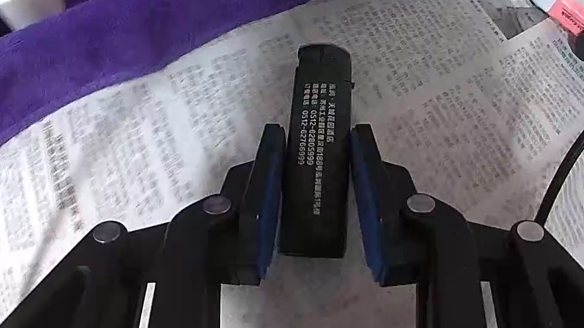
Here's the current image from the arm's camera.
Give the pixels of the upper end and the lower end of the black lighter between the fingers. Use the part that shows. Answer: (325, 44) and (309, 256)
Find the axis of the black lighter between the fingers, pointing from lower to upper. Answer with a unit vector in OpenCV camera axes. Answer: x=0.10, y=-0.98, z=0.17
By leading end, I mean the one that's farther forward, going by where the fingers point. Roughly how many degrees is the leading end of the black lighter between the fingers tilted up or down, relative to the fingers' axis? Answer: 45° up
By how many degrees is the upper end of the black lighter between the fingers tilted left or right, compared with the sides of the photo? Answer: 4° right
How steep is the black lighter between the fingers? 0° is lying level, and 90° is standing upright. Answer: 4°
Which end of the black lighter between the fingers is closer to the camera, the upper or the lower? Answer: Lower
